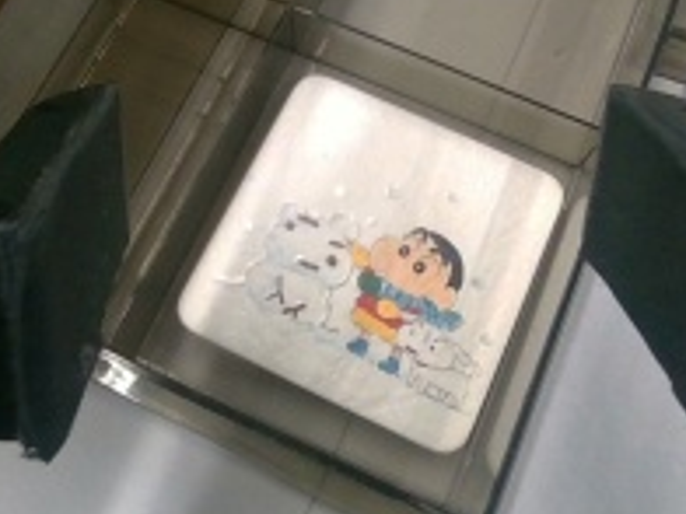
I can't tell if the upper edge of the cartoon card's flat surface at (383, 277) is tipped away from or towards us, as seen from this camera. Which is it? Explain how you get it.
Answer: Normal (right, down, forward): [0.05, -0.23, -0.97]
Result: Away from us
